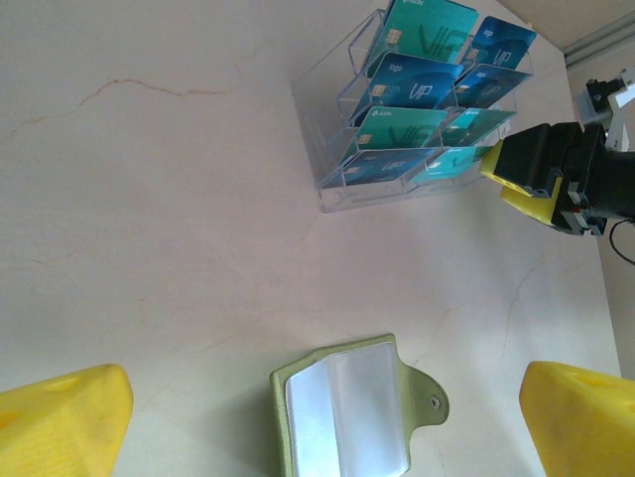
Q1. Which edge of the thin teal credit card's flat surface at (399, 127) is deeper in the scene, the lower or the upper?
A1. Lower.

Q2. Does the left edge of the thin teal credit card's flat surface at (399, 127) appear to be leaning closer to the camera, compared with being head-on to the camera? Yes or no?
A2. Yes.

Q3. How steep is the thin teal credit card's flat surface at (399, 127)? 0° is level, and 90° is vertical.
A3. 65 degrees.

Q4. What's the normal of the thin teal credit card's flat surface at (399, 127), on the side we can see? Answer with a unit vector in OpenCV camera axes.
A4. [0.40, 0.81, -0.43]

